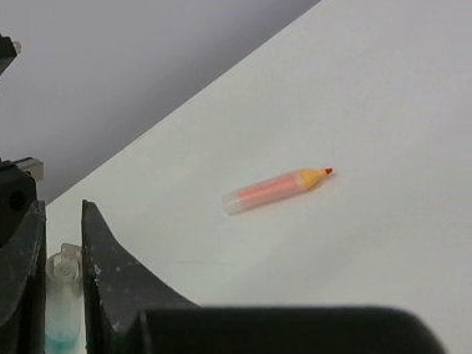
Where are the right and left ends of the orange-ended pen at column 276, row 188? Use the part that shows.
column 332, row 170 and column 223, row 205
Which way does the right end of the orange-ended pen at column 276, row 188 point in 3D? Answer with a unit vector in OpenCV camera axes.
(0.92, -0.34, -0.21)
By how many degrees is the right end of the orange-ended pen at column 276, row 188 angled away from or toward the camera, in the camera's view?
9° toward
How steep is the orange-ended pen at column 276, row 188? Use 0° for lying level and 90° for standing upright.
1°
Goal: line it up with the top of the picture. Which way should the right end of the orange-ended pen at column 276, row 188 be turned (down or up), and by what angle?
Turn it 18° down
